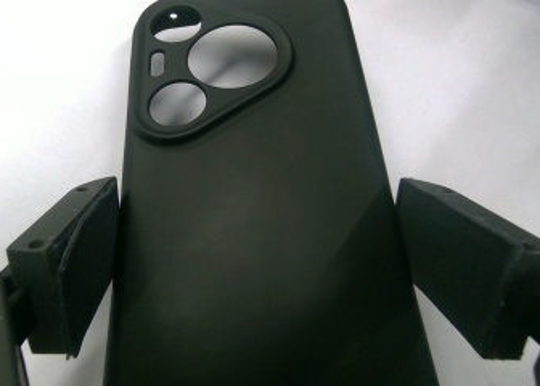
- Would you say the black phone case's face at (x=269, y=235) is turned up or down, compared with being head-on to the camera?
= up
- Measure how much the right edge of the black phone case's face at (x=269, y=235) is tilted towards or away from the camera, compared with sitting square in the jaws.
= 4 degrees towards the camera
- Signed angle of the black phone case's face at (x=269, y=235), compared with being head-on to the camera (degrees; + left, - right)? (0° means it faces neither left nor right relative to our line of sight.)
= -4
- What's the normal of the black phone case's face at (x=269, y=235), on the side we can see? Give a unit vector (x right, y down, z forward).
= (0.07, -0.35, -0.93)
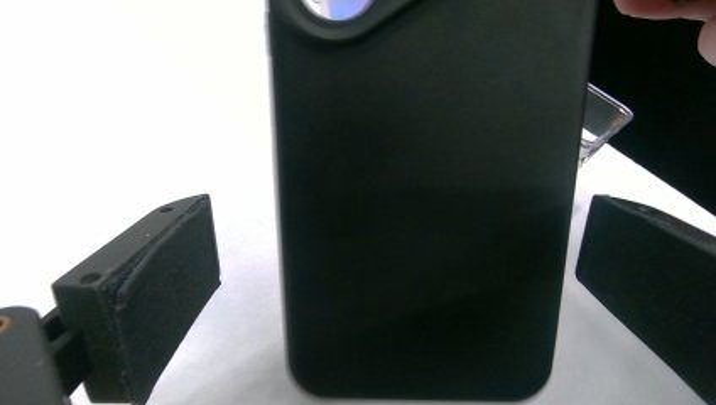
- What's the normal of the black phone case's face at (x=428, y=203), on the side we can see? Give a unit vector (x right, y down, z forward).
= (0.04, 0.24, -0.97)
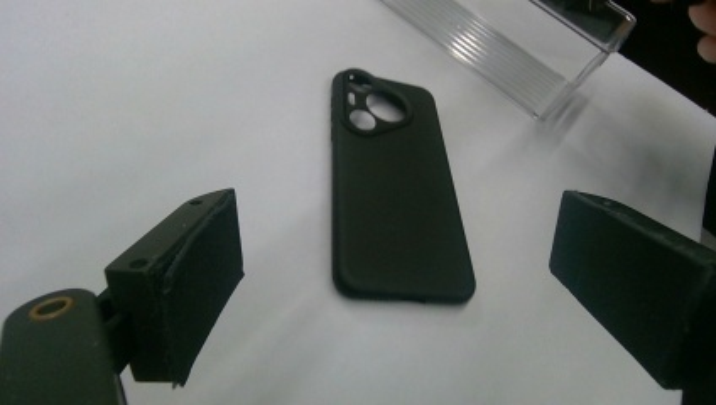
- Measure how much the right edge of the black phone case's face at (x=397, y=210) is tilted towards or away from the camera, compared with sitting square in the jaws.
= 16 degrees away from the camera
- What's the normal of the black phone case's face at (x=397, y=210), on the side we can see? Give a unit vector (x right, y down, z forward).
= (0.28, -0.52, -0.80)
